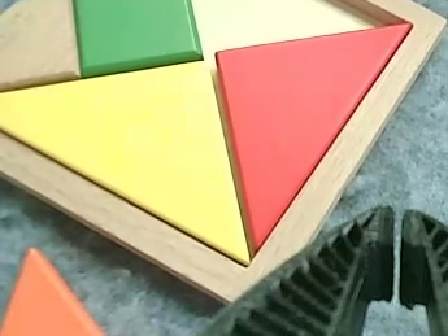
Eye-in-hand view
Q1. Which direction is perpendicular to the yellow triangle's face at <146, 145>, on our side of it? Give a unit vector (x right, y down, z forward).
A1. (-0.10, -0.42, -0.90)

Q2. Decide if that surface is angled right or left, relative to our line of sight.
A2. Left

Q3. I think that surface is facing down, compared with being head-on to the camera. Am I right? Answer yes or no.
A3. No

